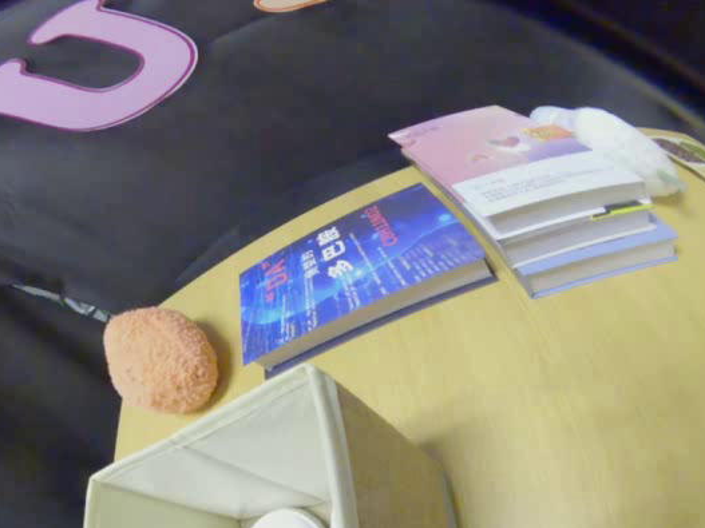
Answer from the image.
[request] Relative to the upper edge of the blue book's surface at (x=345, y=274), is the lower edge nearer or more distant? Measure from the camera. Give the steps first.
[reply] Normal (right, down, forward): x=-0.51, y=-0.63, z=-0.59
Result: Nearer.
